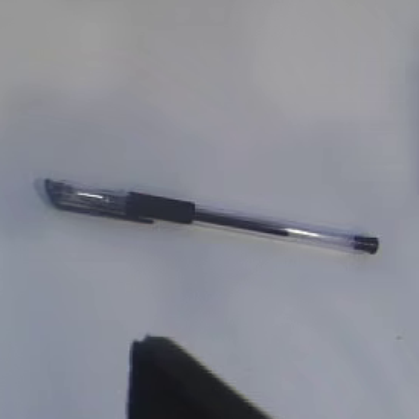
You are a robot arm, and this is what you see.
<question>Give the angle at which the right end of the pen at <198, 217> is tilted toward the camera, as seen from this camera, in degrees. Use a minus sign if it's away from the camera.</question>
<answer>-23</answer>
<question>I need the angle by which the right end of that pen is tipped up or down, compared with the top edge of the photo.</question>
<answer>9 deg down</answer>
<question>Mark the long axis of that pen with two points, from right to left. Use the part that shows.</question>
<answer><379, 244> and <43, 193></answer>
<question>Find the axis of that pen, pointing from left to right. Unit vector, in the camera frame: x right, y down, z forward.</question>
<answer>(0.91, 0.15, 0.38)</answer>
